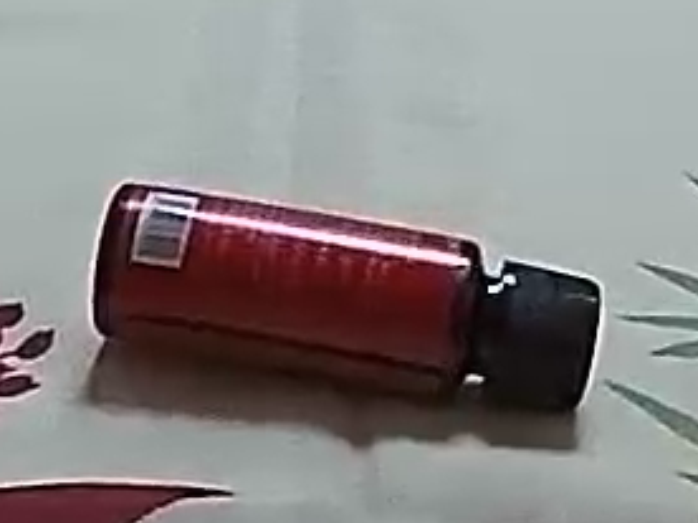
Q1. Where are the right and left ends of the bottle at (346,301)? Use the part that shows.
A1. (593,355) and (97,255)

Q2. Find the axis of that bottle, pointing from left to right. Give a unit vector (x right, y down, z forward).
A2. x=0.98, y=0.19, z=-0.03

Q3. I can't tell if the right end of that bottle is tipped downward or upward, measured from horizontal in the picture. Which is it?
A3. Down

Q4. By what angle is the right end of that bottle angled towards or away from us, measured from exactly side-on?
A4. Towards by 1 degree

